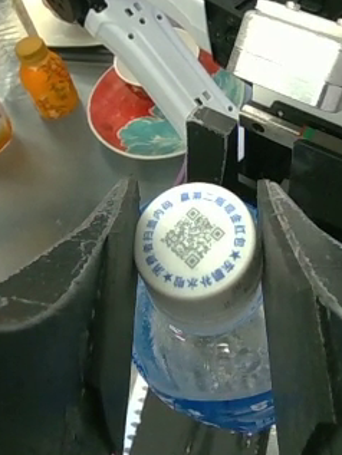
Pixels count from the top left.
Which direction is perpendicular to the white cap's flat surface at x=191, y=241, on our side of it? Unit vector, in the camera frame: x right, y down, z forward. x=-0.17, y=-0.44, z=-0.88
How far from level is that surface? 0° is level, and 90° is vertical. 5°.
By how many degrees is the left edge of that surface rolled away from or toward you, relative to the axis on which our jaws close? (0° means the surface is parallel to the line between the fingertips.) 7° away from me.
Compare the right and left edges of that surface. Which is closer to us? The right edge.
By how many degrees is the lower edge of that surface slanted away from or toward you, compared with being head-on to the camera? 25° toward me.
